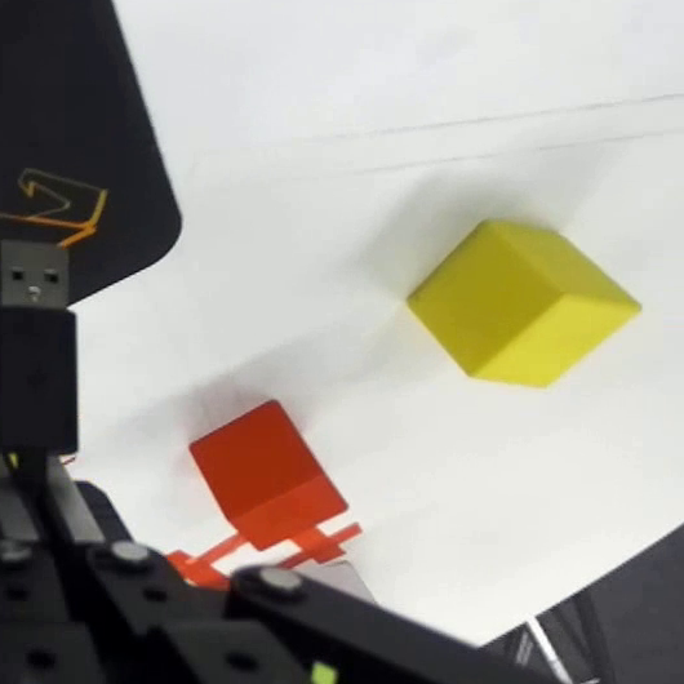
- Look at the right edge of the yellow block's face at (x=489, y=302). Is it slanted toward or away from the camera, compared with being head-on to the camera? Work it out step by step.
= Normal (right, down, forward): (-0.69, -0.11, -0.72)
Result: toward
